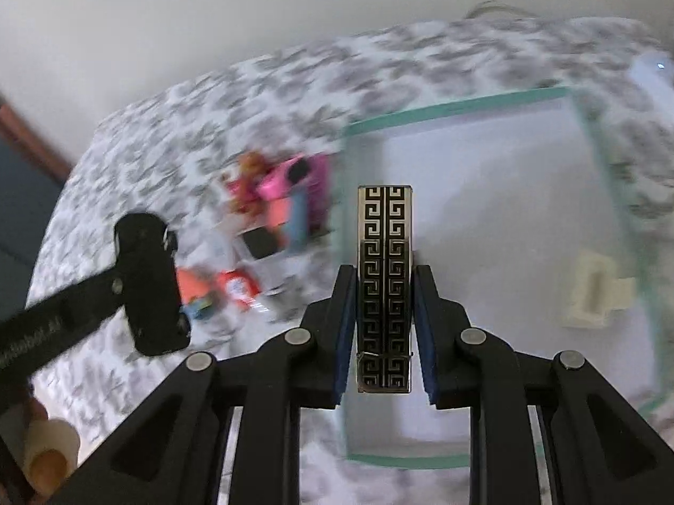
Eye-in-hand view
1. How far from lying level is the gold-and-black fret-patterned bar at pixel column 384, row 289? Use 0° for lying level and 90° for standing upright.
20 degrees.
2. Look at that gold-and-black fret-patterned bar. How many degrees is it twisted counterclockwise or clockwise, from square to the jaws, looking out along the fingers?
1 degree CW.
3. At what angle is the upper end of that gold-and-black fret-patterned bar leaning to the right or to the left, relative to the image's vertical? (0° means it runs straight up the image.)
1 degree right.
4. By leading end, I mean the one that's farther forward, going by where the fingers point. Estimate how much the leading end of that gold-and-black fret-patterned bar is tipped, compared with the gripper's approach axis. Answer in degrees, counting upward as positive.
65
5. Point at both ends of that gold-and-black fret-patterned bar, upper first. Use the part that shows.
column 386, row 186 and column 381, row 392
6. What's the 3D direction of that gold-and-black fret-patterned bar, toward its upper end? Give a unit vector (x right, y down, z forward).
x=0.03, y=-1.00, z=-0.02
